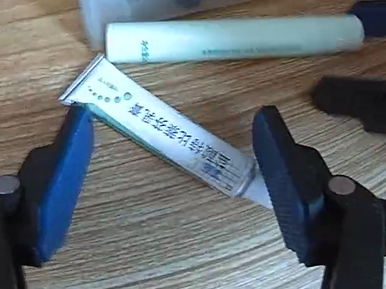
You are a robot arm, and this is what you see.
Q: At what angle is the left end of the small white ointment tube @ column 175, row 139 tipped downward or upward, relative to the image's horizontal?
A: Upward by 32 deg.
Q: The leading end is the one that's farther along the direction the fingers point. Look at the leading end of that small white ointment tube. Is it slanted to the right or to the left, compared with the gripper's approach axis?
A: To the left.
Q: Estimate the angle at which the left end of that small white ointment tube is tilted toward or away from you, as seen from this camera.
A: Away from me by 4 deg.
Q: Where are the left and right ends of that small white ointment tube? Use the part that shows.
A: column 77, row 72 and column 277, row 199
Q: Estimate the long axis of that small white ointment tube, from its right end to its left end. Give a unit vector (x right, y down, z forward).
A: x=-0.84, y=-0.54, z=0.01
